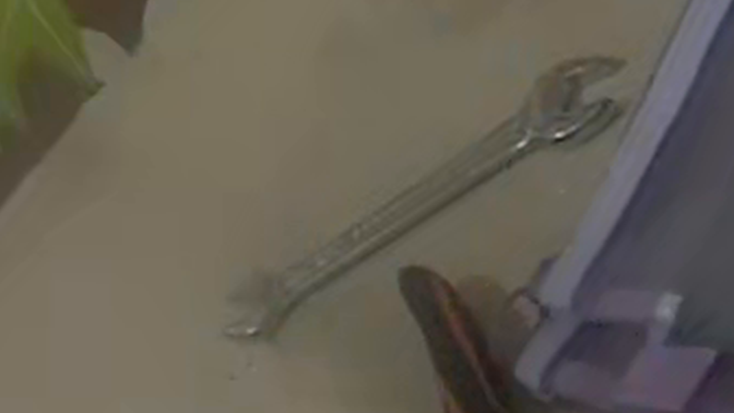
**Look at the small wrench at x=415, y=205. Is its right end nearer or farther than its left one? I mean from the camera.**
nearer

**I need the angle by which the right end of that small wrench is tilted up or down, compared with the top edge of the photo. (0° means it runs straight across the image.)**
up by 33°

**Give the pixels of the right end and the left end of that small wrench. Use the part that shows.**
x=625, y=67 and x=224, y=331

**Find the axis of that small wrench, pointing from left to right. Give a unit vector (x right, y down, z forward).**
[0.79, -0.55, -0.26]

